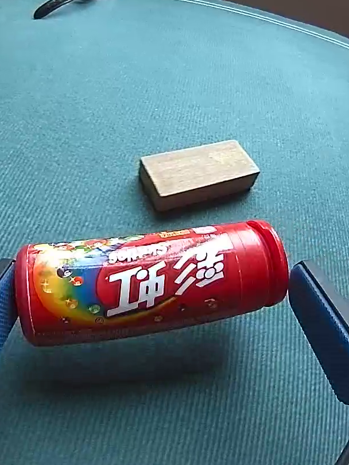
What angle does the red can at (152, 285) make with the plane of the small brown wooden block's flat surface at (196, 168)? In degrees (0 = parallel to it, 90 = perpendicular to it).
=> 2°.
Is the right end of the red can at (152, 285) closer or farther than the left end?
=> Farther.
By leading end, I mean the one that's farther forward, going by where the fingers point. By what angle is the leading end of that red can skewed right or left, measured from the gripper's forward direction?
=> Right by 75°.
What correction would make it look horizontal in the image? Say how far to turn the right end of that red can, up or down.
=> Turn it down by 10°.
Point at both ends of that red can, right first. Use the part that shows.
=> (285, 254) and (16, 304)
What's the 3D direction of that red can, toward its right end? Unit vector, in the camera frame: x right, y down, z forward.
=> (0.95, -0.16, 0.27)
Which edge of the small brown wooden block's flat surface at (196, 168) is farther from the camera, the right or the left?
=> The right edge.
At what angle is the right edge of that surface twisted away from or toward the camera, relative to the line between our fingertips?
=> Away from the camera by 7°.
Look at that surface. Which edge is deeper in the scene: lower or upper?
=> The upper edge.
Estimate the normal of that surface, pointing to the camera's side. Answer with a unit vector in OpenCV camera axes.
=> (0.18, -0.53, -0.83)
